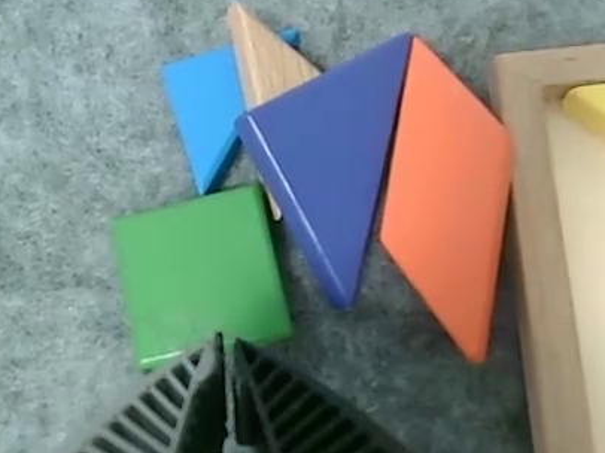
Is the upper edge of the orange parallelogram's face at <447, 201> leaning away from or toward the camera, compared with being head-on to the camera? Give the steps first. Normal (right, down, forward): [-0.08, -0.28, -0.96]
Result: away
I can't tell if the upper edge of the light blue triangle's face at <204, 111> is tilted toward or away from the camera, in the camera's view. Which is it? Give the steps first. Normal (right, down, forward): [-0.09, -0.24, -0.97]
Result: away
